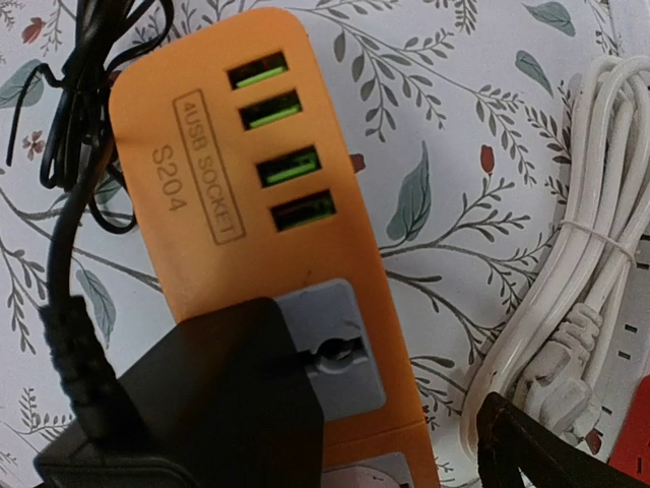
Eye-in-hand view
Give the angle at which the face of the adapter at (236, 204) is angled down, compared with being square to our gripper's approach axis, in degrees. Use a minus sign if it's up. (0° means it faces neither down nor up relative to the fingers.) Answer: -17
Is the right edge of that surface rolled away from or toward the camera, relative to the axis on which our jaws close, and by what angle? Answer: 2 deg away.
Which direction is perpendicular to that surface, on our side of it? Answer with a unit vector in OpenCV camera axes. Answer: x=0.03, y=0.14, z=-0.99
